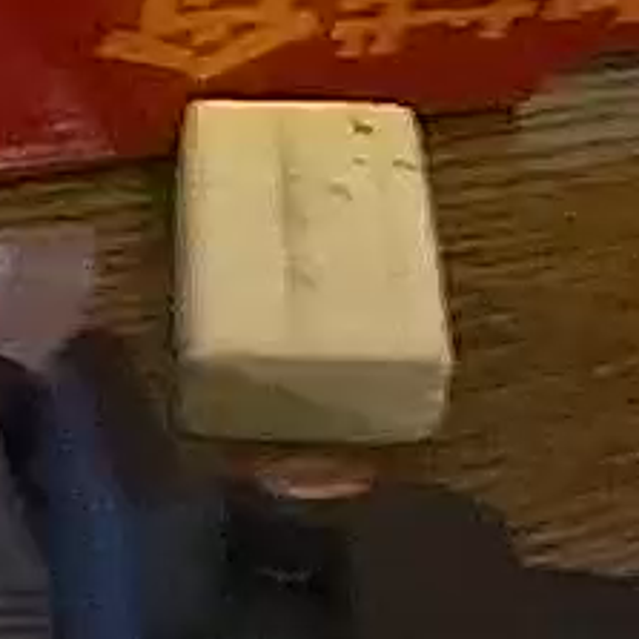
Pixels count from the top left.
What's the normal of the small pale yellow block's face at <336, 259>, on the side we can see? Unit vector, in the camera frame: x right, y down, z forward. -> (0.14, -0.63, -0.76)
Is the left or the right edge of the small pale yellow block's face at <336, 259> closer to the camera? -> the left edge
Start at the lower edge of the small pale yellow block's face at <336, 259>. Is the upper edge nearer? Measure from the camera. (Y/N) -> N
